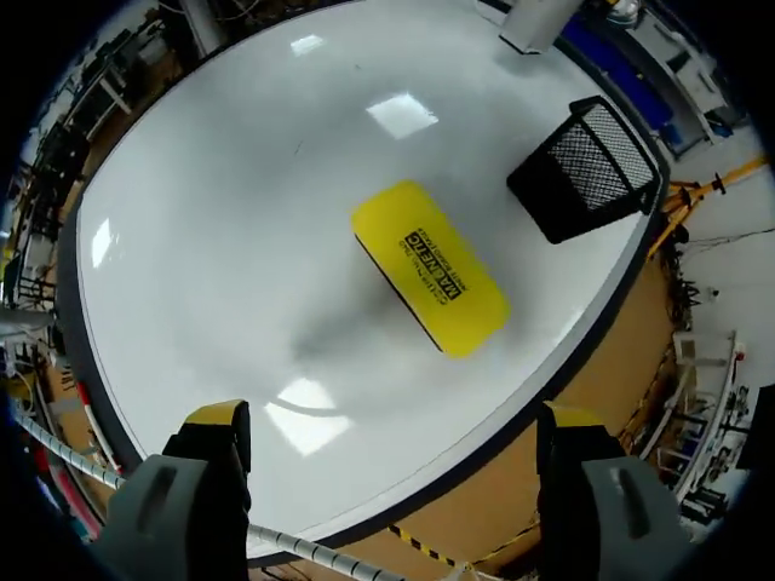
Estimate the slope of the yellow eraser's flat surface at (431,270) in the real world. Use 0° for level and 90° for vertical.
3°
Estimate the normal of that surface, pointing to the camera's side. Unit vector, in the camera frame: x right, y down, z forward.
x=0.01, y=-0.09, z=-1.00
